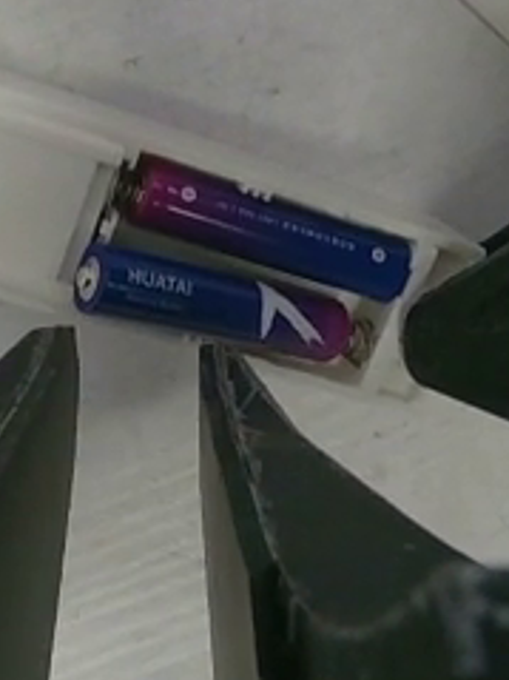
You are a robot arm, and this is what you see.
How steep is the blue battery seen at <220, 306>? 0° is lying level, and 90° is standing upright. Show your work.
Ends: right <367, 339>; left <76, 272>
Axis, left to right (right, down, forward): (0.88, 0.19, 0.44)
Up: (0.24, 0.36, -0.90)
Result: 7 deg
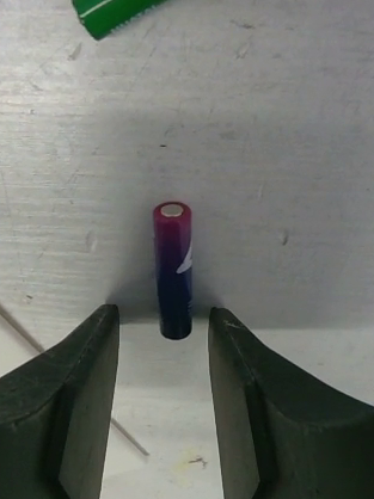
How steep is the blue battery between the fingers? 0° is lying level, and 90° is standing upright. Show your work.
Ends: upper <173, 202>; lower <176, 339>
Axis, lower to upper (right, down, forward): (0.00, -0.82, -0.58)
Up: (-0.01, 0.58, -0.82)
Result: 0 deg
